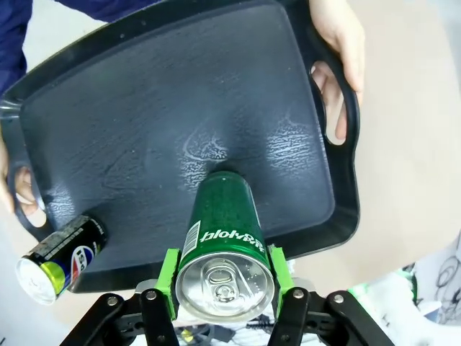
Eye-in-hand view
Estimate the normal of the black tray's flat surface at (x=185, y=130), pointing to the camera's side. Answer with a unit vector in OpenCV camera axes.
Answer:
(0.01, 0.24, -0.97)
